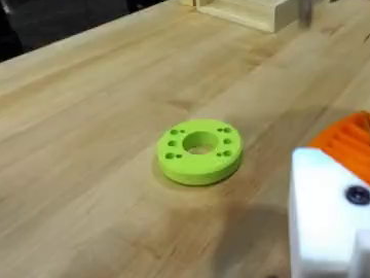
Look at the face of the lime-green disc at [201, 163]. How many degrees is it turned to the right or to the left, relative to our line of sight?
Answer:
6 degrees left
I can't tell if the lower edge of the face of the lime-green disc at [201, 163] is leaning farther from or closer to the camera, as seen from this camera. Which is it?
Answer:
closer
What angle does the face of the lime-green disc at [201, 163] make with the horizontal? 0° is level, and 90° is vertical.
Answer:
1 degree
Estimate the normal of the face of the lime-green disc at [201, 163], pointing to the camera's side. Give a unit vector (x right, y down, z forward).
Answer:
x=-0.10, y=-0.75, z=-0.65
